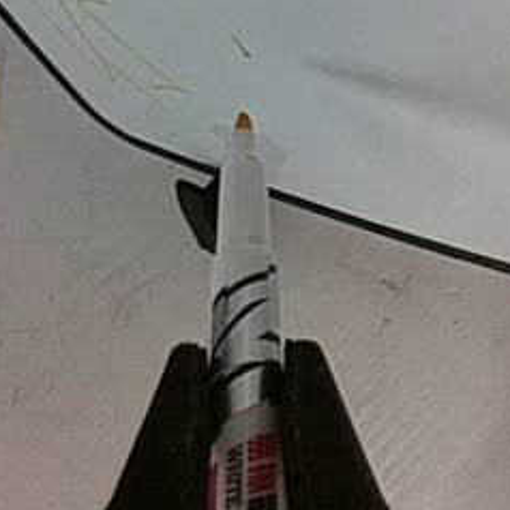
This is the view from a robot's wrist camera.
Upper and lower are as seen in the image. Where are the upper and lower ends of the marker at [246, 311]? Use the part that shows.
[242, 114] and [250, 509]
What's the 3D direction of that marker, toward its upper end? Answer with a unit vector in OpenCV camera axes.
(-0.02, -0.71, 0.70)
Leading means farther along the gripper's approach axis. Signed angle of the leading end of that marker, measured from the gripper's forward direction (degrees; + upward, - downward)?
-1
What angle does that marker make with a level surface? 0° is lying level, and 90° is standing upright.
27 degrees
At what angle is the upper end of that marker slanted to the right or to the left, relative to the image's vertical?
to the left by 1 degree
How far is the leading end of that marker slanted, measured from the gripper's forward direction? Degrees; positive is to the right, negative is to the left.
-1
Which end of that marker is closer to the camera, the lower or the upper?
the lower end
